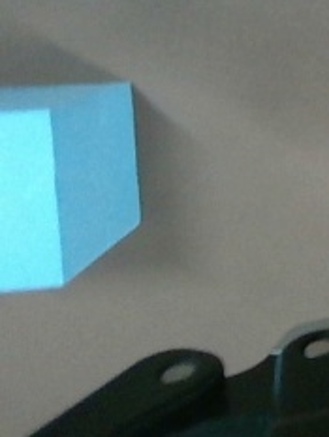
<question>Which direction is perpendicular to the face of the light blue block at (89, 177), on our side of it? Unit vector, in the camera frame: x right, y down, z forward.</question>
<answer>(0.94, -0.02, -0.35)</answer>
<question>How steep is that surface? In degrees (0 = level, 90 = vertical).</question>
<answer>90°.</answer>
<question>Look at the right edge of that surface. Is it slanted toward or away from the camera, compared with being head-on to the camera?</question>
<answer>Away.</answer>
